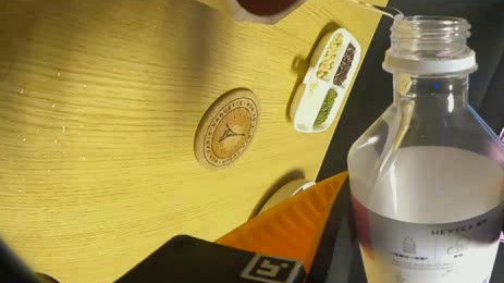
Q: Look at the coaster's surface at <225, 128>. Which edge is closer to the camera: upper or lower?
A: the upper edge
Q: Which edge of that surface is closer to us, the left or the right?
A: the left edge
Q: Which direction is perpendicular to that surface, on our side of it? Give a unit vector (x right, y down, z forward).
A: x=0.77, y=0.37, z=-0.53
